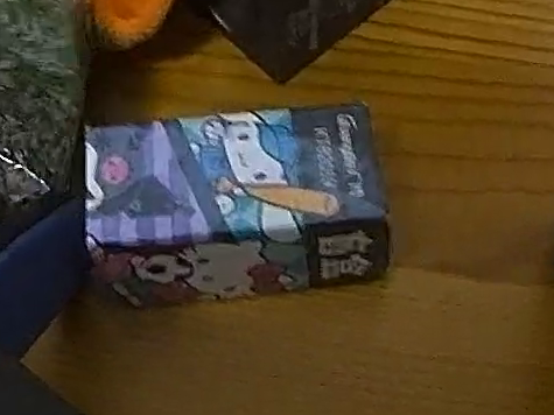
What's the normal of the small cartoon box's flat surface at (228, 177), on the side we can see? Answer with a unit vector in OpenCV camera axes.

[-0.05, -0.43, -0.90]

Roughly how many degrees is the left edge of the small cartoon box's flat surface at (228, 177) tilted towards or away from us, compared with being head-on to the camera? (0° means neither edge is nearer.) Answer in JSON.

{"direction": "away", "degrees": 6}

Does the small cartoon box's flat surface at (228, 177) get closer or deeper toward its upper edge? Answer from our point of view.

deeper

